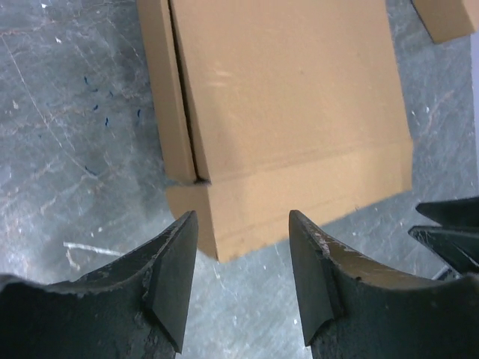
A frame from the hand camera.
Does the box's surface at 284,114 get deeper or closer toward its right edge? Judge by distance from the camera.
Deeper.
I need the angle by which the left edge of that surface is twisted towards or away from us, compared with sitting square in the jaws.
Towards by 31 degrees.
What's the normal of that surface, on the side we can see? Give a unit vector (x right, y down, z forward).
(0.50, -0.05, -0.87)
